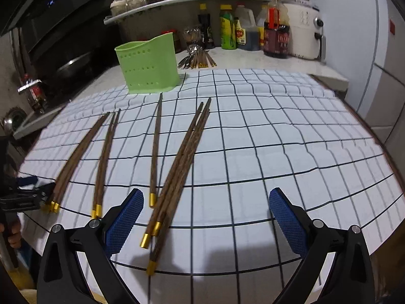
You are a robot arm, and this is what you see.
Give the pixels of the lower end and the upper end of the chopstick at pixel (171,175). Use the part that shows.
(143,247) and (202,102)

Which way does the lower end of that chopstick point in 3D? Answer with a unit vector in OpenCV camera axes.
(-0.22, 0.73, -0.65)

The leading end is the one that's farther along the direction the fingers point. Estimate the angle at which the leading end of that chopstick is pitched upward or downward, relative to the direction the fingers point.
up by 31°

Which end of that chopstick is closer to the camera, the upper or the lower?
lower

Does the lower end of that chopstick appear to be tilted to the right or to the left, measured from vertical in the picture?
left

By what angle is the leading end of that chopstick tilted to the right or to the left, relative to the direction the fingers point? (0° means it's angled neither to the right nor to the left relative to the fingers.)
right by 14°

